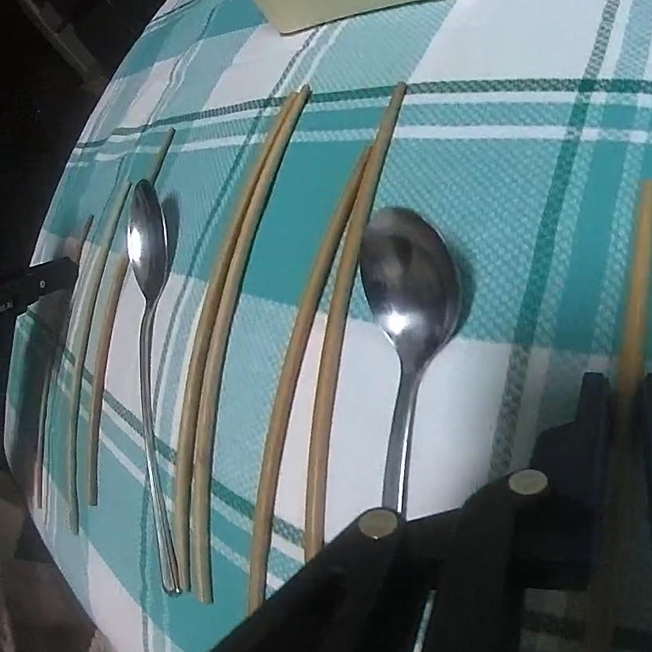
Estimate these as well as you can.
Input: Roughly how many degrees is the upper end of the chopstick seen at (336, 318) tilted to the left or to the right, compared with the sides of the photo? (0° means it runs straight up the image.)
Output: 10° right.
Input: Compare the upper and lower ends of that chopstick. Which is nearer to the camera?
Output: Lower.
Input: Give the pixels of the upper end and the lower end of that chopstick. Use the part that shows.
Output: (402, 82) and (315, 562)
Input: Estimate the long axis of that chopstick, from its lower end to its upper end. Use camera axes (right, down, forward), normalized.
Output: (0.21, -0.97, 0.16)
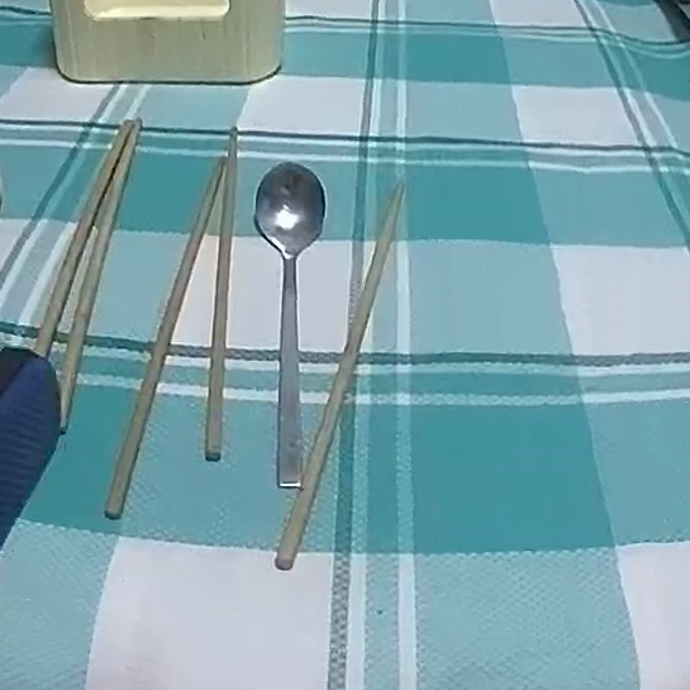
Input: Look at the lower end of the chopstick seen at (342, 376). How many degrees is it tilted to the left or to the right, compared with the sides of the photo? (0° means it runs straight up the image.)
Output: 17° left.
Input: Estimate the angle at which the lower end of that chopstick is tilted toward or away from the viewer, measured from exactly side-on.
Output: 43° toward.
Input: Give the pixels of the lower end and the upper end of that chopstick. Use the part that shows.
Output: (281, 569) and (402, 180)
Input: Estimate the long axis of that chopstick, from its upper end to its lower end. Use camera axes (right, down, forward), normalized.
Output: (-0.23, 0.71, -0.66)
